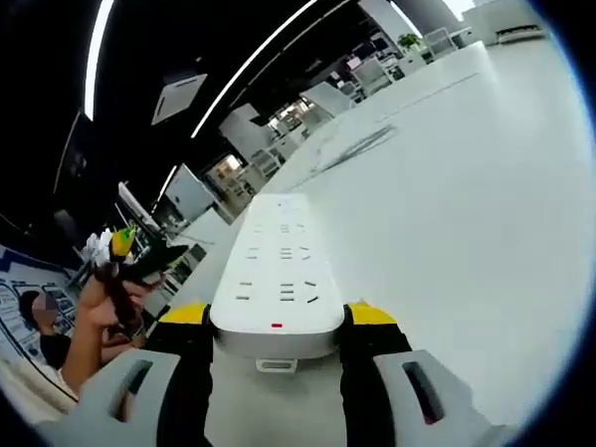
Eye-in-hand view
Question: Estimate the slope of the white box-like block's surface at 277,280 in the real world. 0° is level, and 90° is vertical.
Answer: 39°

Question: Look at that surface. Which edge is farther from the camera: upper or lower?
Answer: the upper edge

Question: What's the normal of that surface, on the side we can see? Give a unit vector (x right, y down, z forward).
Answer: [0.03, -0.92, -0.39]

